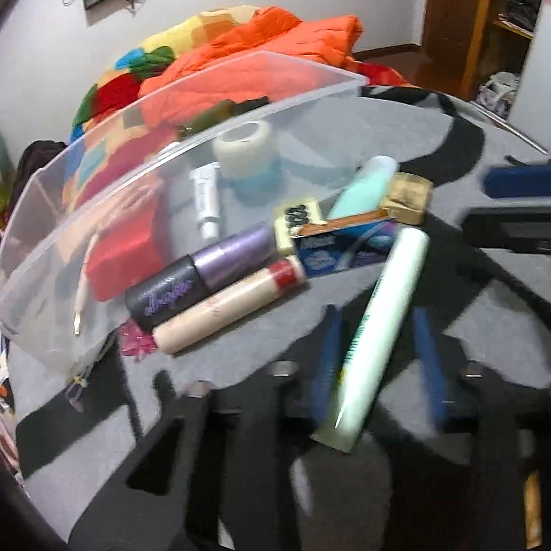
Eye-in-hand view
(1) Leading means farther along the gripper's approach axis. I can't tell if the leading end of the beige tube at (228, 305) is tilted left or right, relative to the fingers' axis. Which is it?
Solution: Right
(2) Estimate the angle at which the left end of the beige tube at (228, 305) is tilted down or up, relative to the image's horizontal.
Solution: 29° down
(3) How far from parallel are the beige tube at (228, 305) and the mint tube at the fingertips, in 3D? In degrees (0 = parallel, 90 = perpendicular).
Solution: 35°
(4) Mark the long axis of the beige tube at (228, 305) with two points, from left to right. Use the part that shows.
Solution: (157, 346) and (301, 265)
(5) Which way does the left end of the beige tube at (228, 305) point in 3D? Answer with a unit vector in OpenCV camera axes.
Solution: (-0.88, 0.48, -0.02)
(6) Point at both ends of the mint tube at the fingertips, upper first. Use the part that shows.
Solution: (415, 228) and (333, 448)
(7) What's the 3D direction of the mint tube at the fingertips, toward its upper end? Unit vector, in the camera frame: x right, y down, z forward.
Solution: (0.50, -0.77, 0.40)
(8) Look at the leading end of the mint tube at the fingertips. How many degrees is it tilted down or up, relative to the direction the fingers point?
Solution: 33° up
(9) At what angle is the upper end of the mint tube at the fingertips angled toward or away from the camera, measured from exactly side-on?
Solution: 25° away
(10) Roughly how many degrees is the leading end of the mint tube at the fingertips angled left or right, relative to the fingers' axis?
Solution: 22° right
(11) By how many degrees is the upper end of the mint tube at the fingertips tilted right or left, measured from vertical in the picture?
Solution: 21° right
